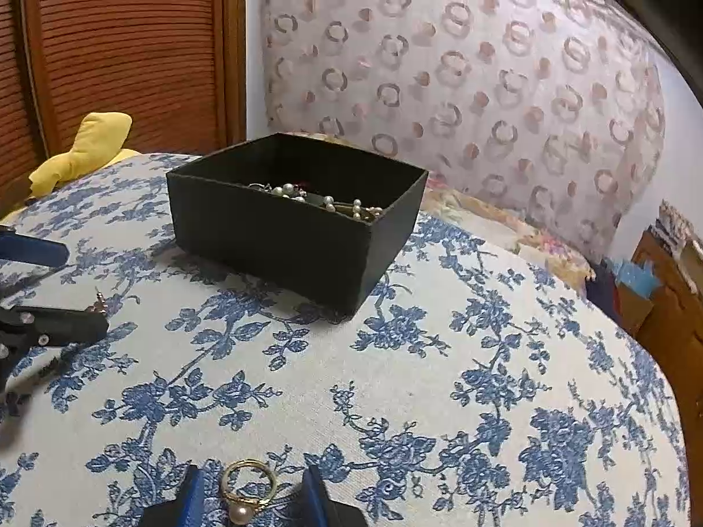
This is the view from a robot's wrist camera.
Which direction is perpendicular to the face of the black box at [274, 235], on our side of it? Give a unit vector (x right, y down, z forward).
x=-0.40, y=0.45, z=-0.80
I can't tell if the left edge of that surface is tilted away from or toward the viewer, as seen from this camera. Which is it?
away
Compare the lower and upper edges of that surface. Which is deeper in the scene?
lower
